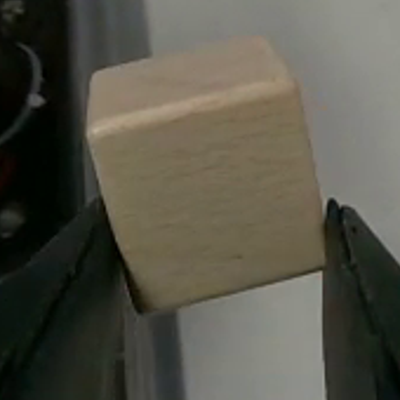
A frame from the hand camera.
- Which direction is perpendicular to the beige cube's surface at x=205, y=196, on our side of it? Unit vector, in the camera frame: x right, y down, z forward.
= [0.08, 0.44, -0.89]
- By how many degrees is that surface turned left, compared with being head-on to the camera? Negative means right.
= -6
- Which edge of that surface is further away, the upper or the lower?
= Lower.
